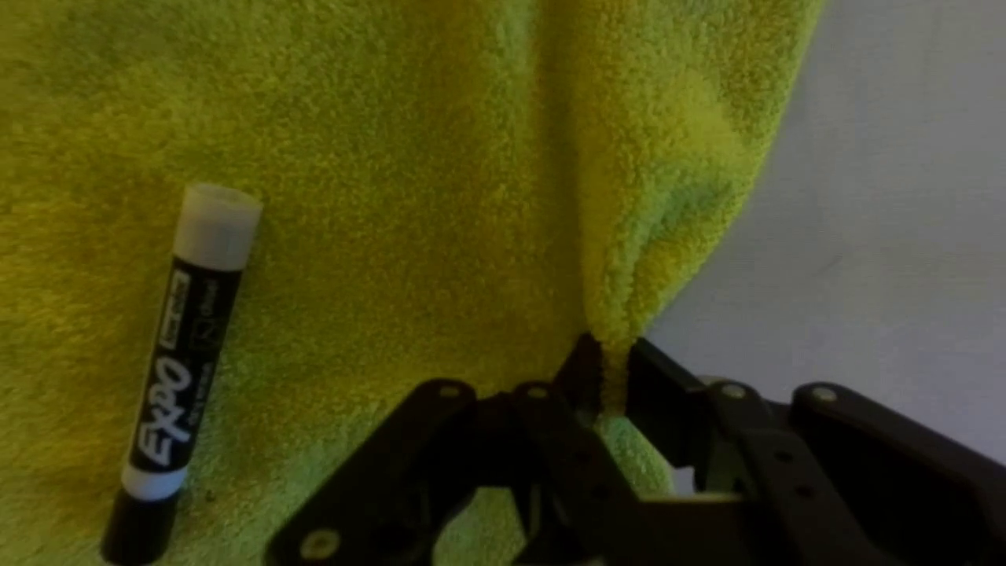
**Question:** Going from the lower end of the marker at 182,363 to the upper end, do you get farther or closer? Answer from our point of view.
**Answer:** closer

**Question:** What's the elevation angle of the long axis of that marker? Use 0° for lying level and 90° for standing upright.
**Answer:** 2 degrees

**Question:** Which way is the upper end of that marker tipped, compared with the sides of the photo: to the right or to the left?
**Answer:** to the right

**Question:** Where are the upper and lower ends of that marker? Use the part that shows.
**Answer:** 228,188 and 129,565

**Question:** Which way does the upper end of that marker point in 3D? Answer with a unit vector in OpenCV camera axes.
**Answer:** [0.37, -0.89, -0.27]

